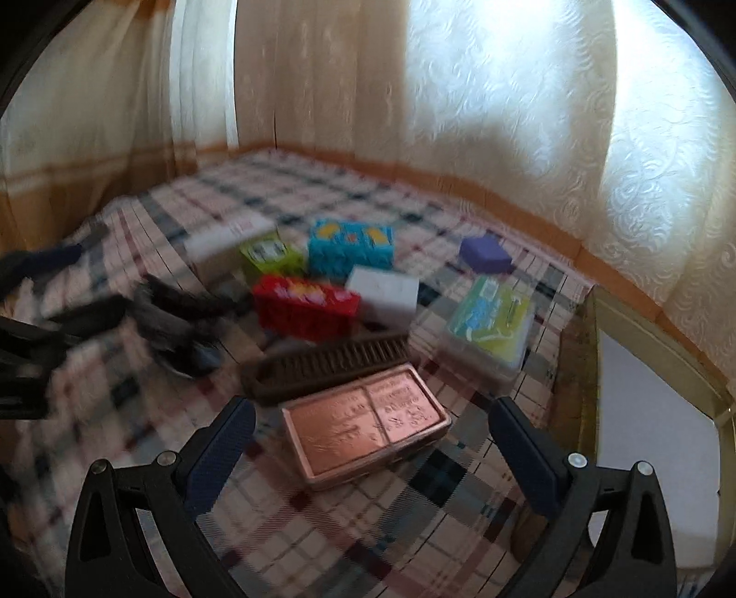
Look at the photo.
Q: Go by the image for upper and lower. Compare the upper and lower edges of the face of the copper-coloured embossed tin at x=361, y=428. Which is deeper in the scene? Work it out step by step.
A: Normal (right, down, forward): x=0.10, y=-0.75, z=-0.65
Result: the upper edge
